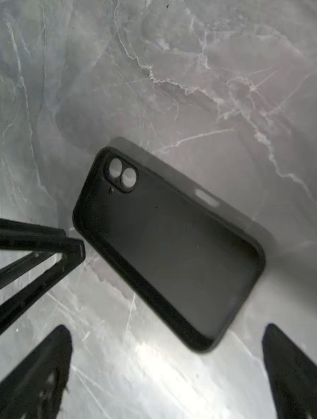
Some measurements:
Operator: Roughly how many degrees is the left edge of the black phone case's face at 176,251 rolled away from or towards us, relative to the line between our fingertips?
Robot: 28 degrees away.
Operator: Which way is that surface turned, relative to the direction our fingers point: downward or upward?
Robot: Up.
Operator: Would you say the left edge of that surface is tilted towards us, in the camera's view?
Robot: No.
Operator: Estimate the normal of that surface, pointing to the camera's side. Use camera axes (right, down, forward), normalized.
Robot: (-0.48, -0.13, -0.87)
